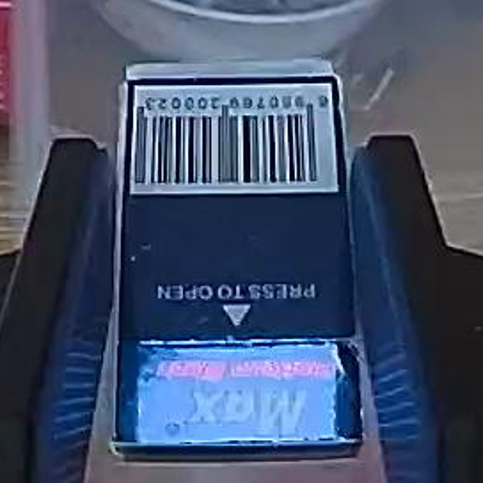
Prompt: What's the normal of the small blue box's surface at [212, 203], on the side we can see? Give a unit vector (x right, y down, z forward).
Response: (-0.10, -0.54, -0.84)

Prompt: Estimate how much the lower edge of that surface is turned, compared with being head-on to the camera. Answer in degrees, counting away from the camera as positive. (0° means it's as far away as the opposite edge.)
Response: -35

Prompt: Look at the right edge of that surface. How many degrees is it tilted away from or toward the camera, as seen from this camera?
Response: Toward by 9°

